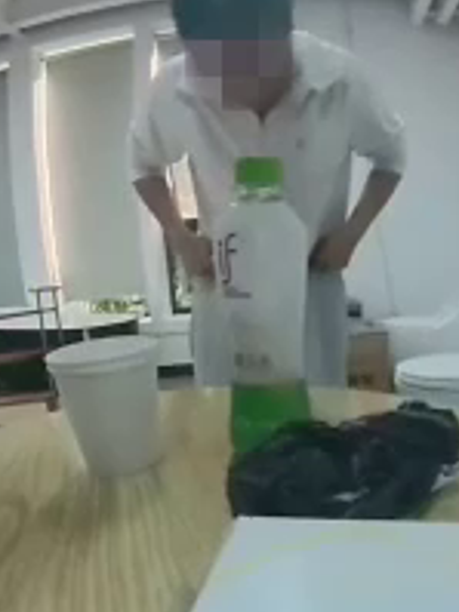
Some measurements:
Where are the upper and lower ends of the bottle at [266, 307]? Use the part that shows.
[264, 158] and [273, 448]
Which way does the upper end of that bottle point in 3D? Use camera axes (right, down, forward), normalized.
x=-0.05, y=-0.99, z=-0.10
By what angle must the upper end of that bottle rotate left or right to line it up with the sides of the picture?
Turn it 2° right.
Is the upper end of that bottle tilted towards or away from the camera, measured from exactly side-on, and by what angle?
7° towards.
